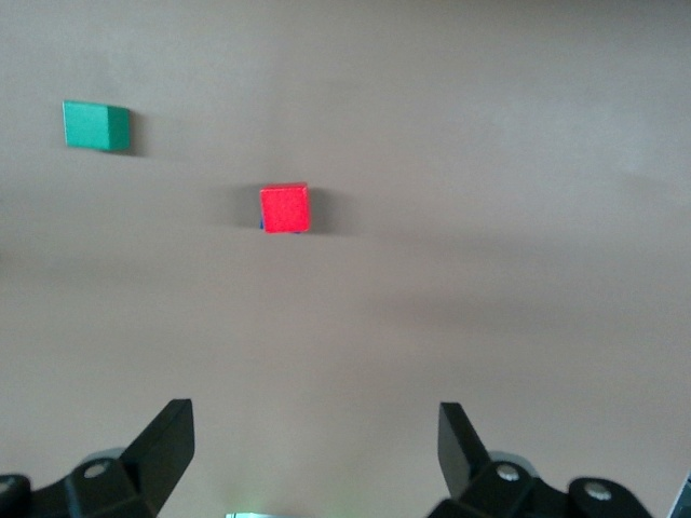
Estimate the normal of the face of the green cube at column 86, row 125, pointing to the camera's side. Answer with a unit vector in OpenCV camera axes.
(0.06, 0.30, -0.95)
